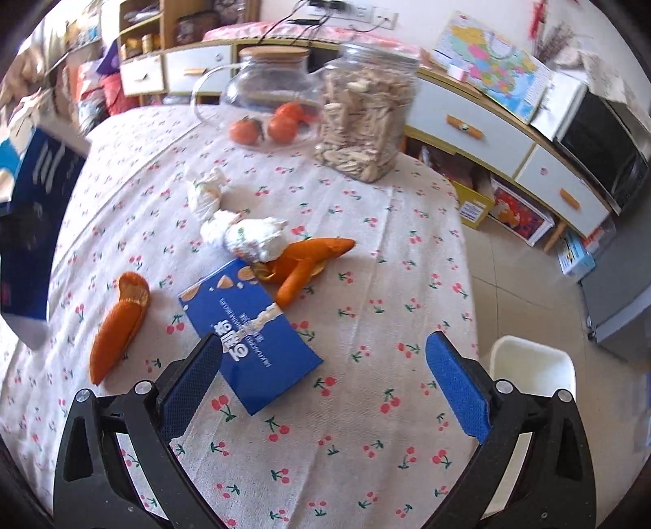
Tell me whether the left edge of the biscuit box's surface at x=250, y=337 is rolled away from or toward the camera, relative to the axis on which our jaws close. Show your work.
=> Normal (right, down, forward): [0.15, -0.56, -0.82]
Line between the fingertips: [1.00, 0.00, 0.00]
Result: toward
